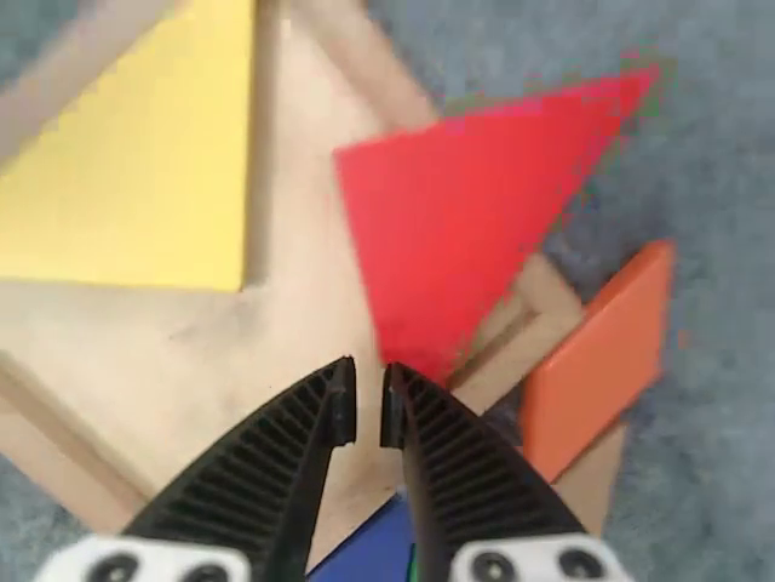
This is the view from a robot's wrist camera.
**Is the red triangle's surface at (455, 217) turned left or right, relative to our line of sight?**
Right

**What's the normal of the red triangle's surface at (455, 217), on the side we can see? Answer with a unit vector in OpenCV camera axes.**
[0.18, 0.09, -0.98]

